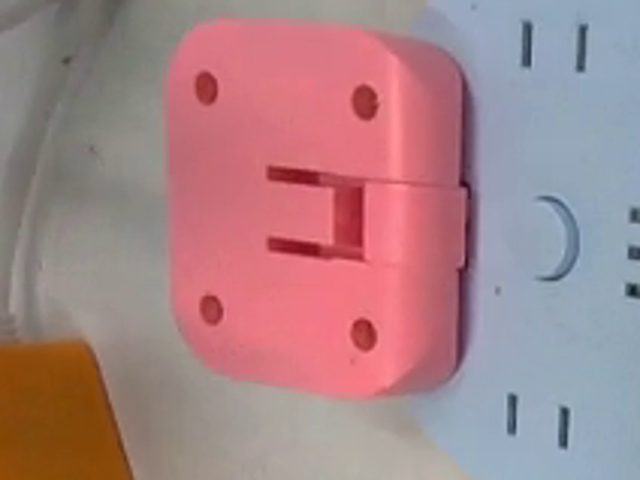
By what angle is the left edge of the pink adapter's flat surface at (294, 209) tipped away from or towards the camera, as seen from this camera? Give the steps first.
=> Normal (right, down, forward): (-0.72, 0.03, -0.69)
Result: Away by 47°
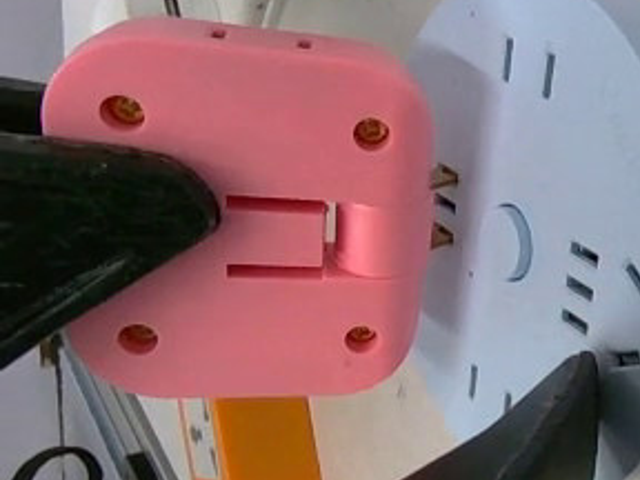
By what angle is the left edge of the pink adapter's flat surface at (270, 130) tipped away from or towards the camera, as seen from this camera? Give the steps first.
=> Normal (right, down, forward): (0.00, 0.42, -0.91)
Result: Away by 3°
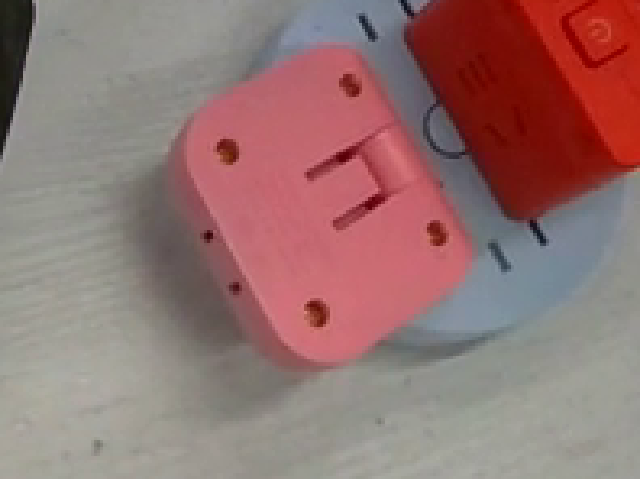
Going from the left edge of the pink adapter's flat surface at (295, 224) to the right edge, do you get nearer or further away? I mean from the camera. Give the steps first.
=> Normal (right, down, forward): (0.37, -0.22, -0.90)
Result: Further away
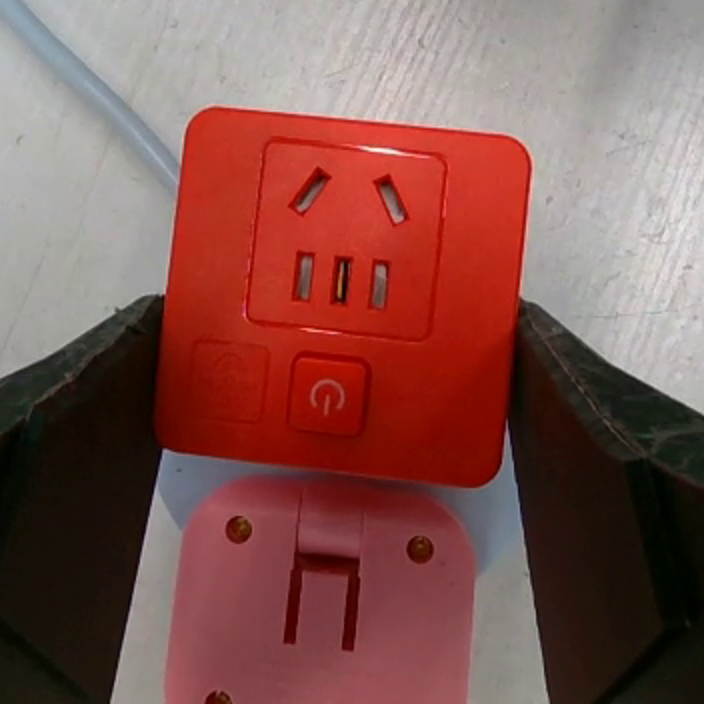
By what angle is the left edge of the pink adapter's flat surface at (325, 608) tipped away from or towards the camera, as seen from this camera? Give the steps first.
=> Normal (right, down, forward): (-0.04, -0.04, -1.00)
Result: Away by 4°
